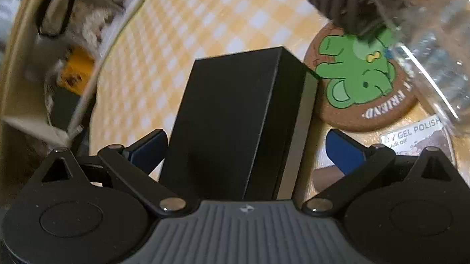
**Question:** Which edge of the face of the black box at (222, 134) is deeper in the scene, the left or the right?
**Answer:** The left edge

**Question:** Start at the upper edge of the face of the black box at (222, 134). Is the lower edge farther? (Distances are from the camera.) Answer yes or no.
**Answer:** No

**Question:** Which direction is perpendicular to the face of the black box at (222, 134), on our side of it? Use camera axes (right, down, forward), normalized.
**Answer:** [-0.66, -0.23, -0.72]

